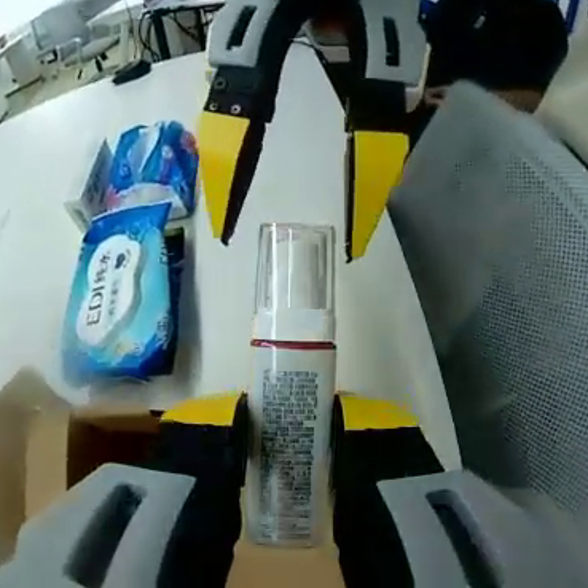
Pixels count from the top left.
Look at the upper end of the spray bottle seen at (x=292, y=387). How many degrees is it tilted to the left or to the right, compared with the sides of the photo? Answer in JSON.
{"direction": "right", "degrees": 2}

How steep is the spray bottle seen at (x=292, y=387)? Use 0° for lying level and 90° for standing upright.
17 degrees

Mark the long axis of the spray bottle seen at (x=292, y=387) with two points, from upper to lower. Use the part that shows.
(x=296, y=224) and (x=288, y=546)

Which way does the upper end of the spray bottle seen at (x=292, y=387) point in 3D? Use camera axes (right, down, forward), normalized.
[0.02, -0.98, 0.19]

